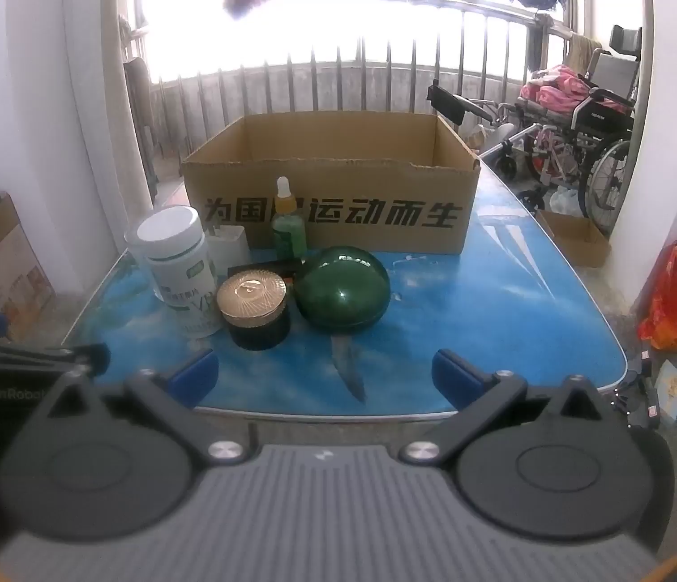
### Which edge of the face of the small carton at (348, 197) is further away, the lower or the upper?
lower

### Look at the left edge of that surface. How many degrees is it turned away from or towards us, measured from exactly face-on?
away by 5°

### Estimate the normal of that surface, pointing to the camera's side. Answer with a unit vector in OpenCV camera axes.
(-0.10, 0.73, -0.67)

